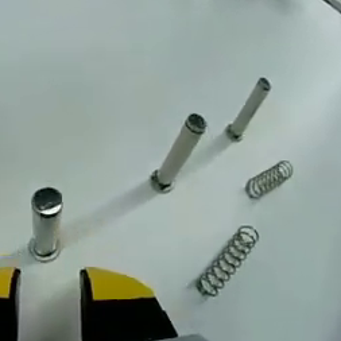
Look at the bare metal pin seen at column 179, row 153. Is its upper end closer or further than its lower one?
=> closer
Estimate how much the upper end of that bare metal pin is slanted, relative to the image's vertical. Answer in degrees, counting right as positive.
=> 32
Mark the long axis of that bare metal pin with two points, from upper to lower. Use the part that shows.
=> column 201, row 116 and column 155, row 189
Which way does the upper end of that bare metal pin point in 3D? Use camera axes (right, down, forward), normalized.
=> (0.36, -0.54, -0.76)
